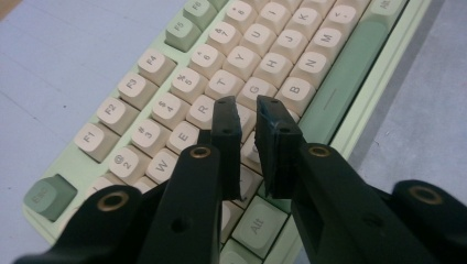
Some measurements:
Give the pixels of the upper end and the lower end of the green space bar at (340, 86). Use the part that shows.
(377, 21) and (308, 141)

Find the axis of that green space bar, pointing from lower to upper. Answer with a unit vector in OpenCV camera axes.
(0.55, -0.81, 0.21)

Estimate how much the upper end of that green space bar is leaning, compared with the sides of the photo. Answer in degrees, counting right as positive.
30

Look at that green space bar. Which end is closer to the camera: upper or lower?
The lower end

